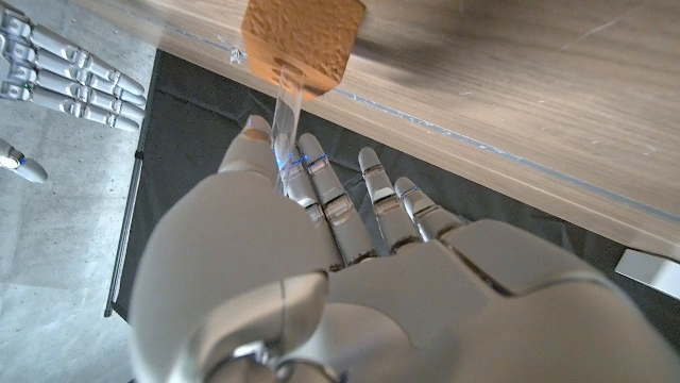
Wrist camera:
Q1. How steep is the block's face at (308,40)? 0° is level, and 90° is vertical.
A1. 89 degrees

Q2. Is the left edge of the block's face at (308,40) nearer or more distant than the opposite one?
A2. nearer

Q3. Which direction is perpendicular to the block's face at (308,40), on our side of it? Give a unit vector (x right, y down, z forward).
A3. (0.28, 0.21, -0.94)

